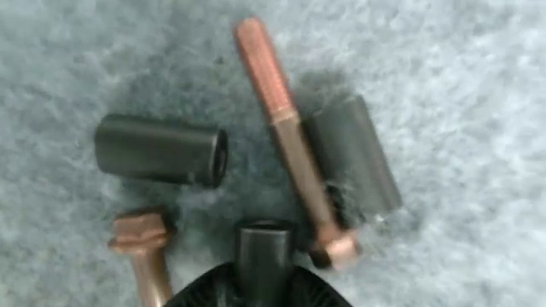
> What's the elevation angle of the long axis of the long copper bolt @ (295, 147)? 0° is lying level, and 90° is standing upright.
6°.
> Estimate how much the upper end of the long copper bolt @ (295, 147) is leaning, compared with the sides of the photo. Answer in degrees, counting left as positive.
22
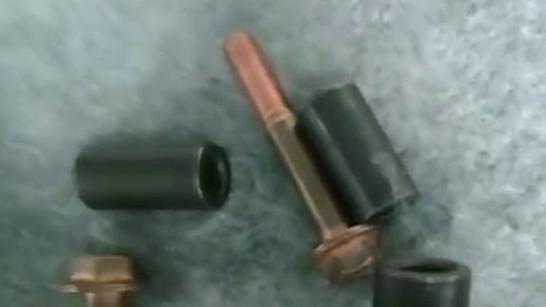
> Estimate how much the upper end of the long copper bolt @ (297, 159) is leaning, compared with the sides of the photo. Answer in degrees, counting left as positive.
27
